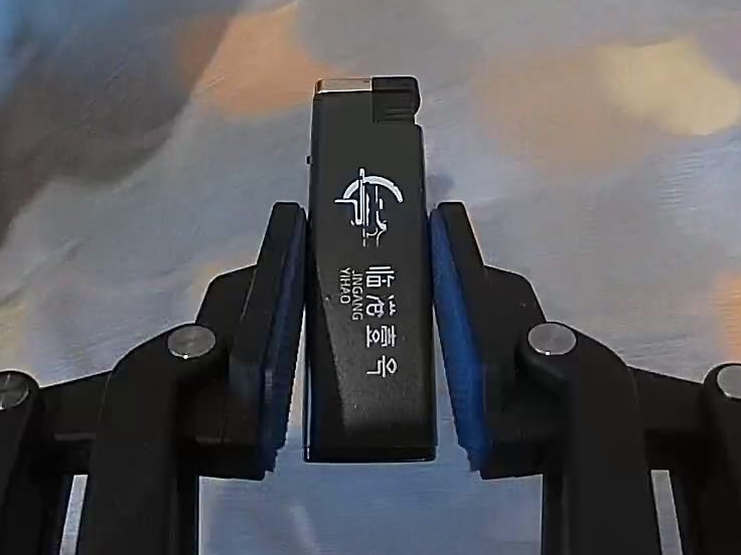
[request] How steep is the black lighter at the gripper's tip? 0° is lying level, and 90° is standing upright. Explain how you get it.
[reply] Ends: lower <366, 463>; upper <370, 76>
Axis, upper to lower (right, down, forward): [-0.01, 0.94, -0.34]
Up: [0.01, -0.34, -0.94]
Result: 0°.
